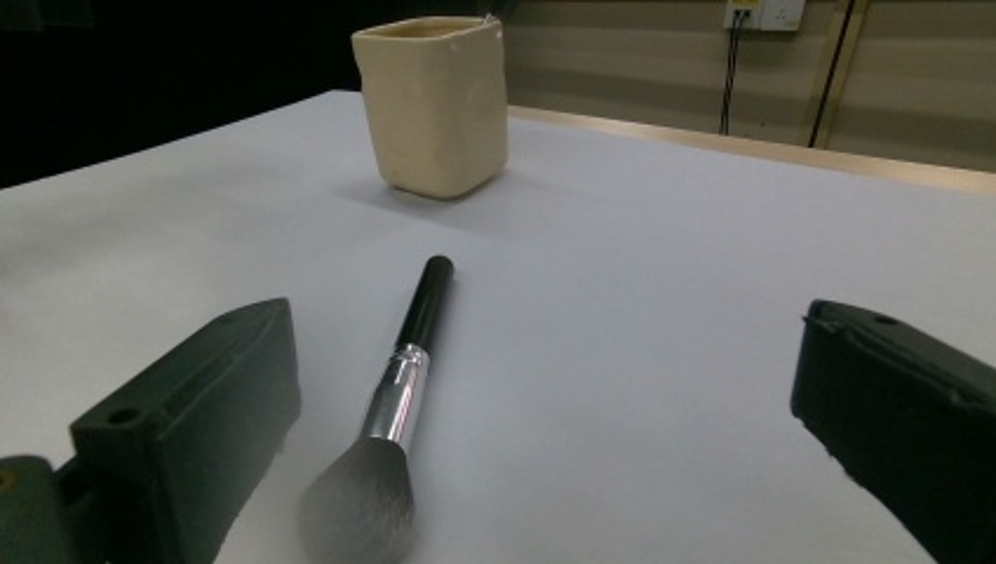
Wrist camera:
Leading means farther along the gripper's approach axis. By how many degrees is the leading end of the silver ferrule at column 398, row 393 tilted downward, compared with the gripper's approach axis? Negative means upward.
-17
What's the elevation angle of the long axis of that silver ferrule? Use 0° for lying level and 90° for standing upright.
1°
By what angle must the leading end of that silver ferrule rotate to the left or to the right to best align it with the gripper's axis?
Turn it 6° to the left
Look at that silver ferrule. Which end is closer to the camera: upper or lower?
The lower end
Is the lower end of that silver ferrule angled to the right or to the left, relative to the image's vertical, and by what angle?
18° to the left
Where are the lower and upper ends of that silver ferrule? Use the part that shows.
column 382, row 443 and column 414, row 345
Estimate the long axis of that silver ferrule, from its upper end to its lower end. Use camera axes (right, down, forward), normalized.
x=-0.10, y=0.58, z=-0.81
